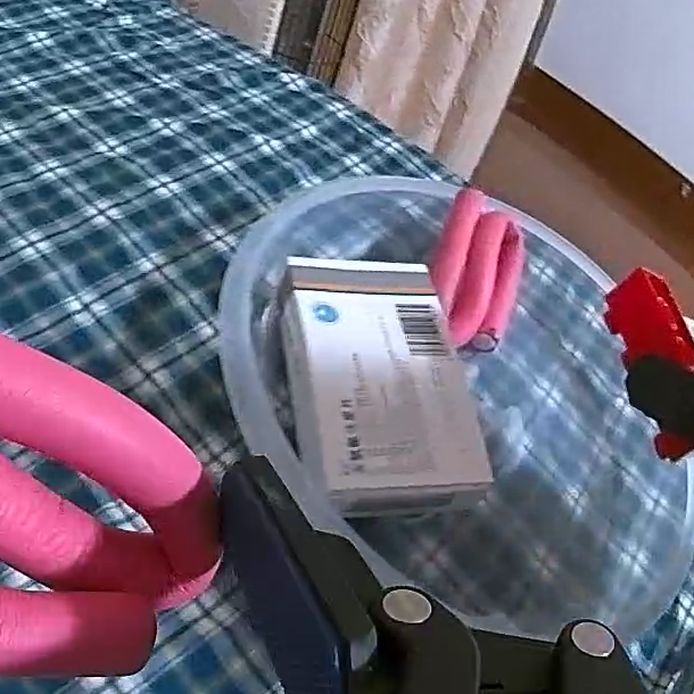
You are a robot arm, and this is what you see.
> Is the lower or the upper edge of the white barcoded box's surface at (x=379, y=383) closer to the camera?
the lower edge
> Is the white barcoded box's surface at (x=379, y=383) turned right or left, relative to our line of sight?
right
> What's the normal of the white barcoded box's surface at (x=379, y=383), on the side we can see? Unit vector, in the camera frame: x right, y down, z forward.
[0.39, -0.56, -0.73]
